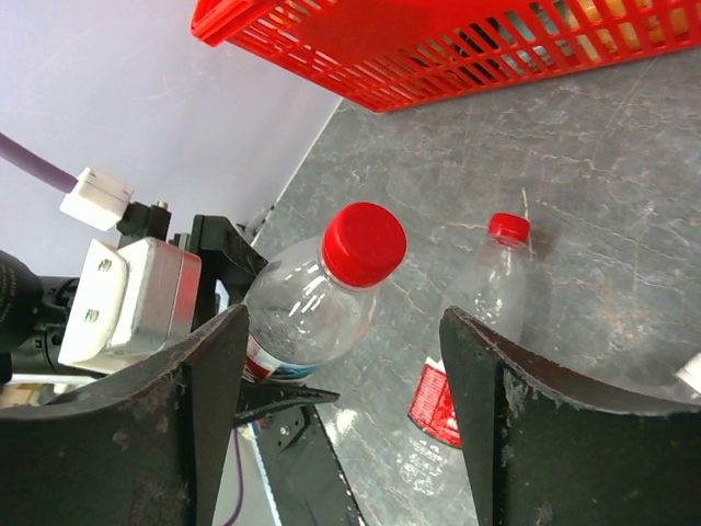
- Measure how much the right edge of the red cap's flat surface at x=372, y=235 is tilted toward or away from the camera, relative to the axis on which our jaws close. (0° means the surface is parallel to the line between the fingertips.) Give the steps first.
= Normal (right, down, forward): x=0.31, y=-0.43, z=-0.85
Line between the fingertips: x=1.00, y=-0.01, z=0.01
Result: 18° away
